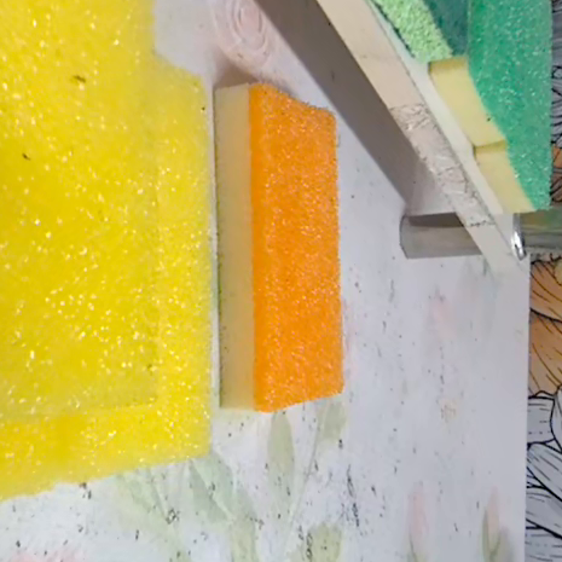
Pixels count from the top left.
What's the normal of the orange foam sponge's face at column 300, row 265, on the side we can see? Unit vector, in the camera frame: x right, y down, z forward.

(0.88, -0.02, -0.47)

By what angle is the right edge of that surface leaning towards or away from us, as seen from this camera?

63 degrees away from us.

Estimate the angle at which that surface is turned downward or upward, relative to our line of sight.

4 degrees upward.

